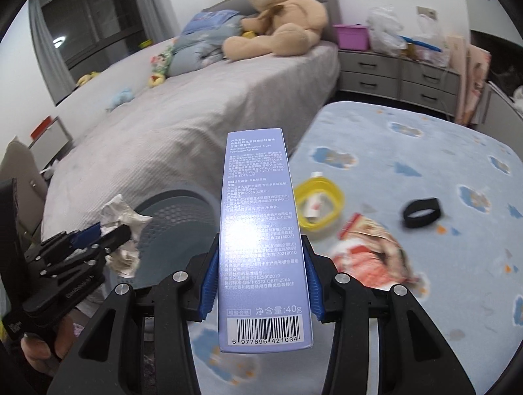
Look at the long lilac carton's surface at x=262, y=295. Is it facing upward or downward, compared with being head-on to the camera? Upward
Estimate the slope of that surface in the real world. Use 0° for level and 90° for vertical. 8 degrees
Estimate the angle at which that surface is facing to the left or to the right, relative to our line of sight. To the left by 4 degrees
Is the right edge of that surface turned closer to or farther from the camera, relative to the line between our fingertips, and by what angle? Closer to the camera by 5 degrees
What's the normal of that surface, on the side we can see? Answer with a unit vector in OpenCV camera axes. (-0.08, -0.64, -0.77)
